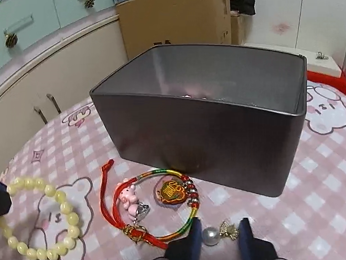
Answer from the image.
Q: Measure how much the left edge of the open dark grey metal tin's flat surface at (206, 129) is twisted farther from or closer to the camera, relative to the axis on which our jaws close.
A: farther by 19 deg
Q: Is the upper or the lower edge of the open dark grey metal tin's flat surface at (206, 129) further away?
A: lower
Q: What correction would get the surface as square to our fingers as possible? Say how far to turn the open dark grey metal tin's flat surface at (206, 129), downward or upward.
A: turn it up by 37 deg
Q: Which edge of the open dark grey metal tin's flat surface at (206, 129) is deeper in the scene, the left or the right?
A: left
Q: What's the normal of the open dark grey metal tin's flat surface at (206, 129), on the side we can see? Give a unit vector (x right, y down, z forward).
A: x=-0.46, y=0.62, z=-0.63
